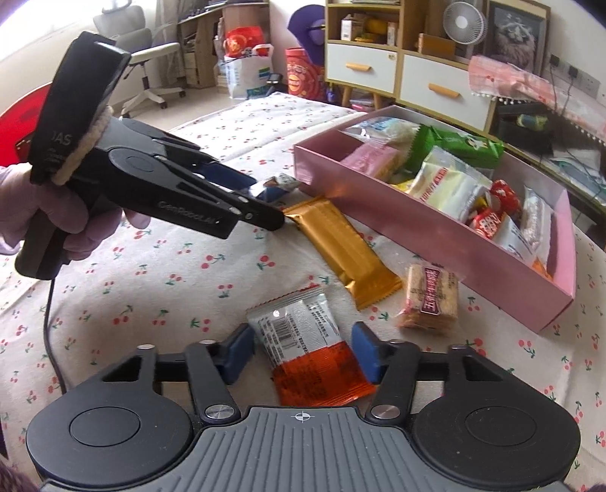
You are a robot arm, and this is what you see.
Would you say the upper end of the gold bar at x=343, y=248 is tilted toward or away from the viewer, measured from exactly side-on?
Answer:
Away.
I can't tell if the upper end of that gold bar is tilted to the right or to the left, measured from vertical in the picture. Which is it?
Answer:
Left.
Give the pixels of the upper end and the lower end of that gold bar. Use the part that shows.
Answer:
x=298, y=196 and x=386, y=302
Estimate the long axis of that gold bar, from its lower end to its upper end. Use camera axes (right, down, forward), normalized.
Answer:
(-0.48, -0.66, 0.58)
